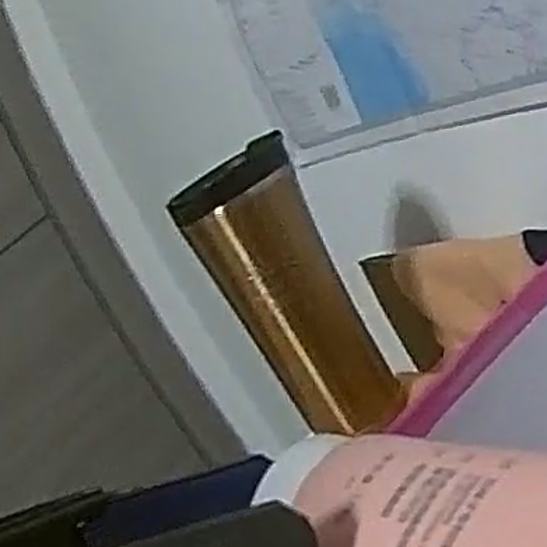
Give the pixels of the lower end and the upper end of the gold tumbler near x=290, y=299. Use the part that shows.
x=368, y=433 and x=220, y=161
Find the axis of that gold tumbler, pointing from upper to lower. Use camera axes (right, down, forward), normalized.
[0.48, 0.83, 0.26]
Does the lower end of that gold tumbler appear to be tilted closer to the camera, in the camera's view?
no
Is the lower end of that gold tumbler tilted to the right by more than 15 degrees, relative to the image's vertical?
yes
